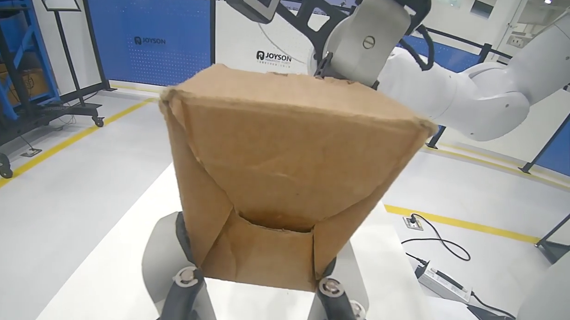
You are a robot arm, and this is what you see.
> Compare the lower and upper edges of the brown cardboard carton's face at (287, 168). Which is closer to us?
the upper edge
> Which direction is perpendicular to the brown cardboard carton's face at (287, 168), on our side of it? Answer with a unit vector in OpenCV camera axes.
x=0.00, y=0.43, z=-0.90
